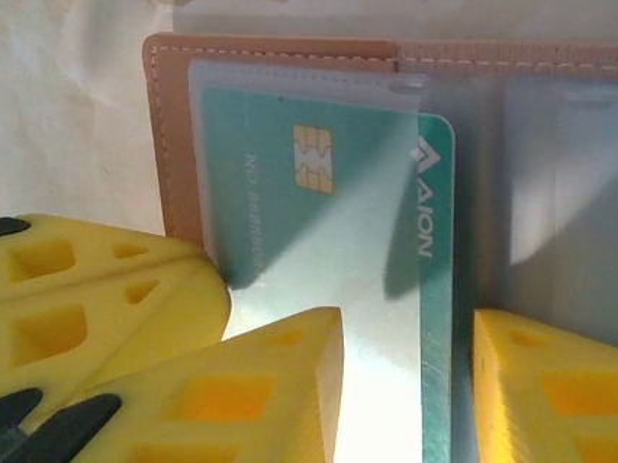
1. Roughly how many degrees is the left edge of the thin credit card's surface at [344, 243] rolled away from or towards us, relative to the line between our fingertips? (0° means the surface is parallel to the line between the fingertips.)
30° away
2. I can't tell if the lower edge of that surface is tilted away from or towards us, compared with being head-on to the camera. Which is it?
away
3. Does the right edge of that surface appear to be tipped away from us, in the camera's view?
no
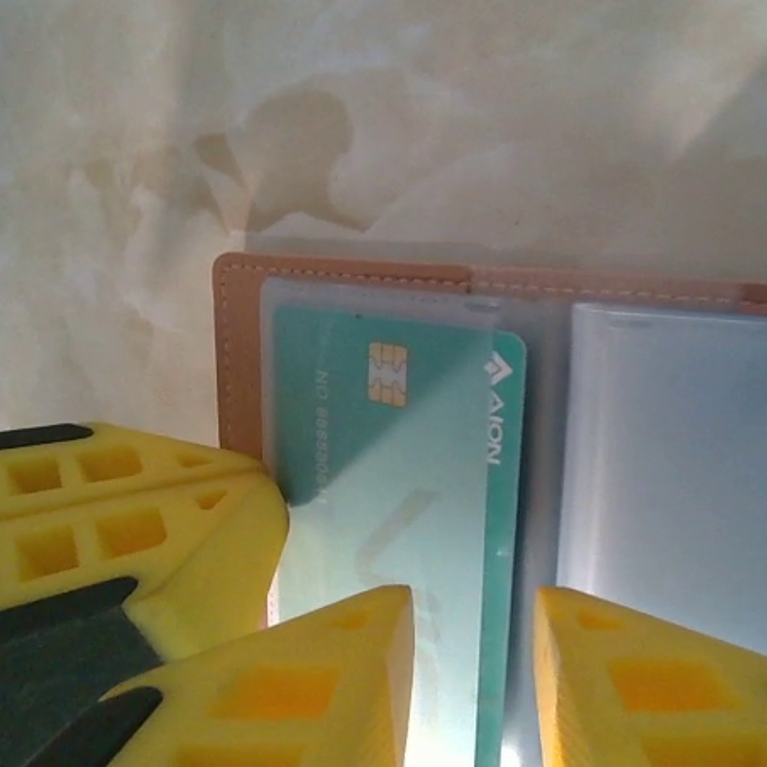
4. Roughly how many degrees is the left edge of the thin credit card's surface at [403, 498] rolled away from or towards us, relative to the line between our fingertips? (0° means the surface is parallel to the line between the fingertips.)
26° away
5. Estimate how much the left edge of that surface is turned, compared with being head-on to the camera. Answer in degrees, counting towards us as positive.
-33
